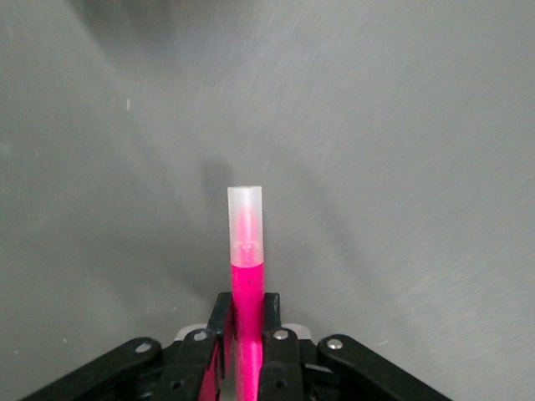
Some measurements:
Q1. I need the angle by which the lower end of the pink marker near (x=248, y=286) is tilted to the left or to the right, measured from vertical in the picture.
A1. right by 1°

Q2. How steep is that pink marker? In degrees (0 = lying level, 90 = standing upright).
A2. 1°

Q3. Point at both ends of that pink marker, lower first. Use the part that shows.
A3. (x=249, y=400) and (x=246, y=186)

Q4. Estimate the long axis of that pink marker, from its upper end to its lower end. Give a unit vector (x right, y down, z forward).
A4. (0.01, 1.00, 0.06)

